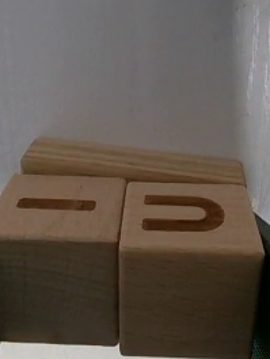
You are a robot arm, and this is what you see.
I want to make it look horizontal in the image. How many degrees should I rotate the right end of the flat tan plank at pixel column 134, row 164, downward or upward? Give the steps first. Ends: right column 245, row 175; left column 21, row 153
Result: turn it 6 degrees upward
